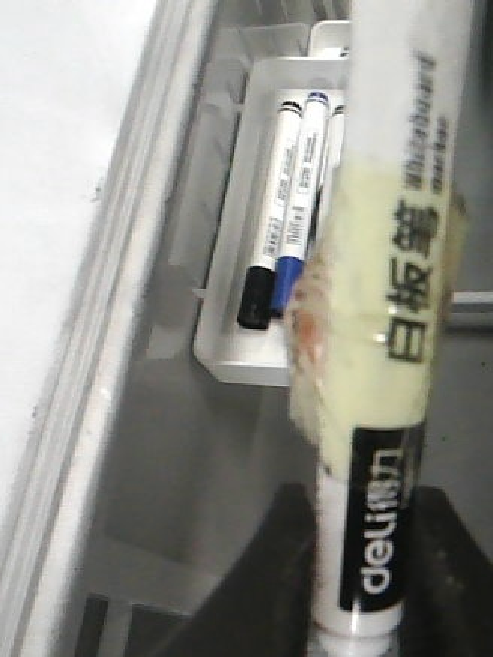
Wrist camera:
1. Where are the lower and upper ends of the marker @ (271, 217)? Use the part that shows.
(251, 328) and (292, 101)
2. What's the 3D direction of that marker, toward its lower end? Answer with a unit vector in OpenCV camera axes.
(-0.17, 0.91, -0.38)
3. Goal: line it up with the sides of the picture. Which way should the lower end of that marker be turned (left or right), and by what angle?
turn it right by 10 deg
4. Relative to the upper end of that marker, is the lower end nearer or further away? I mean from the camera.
nearer
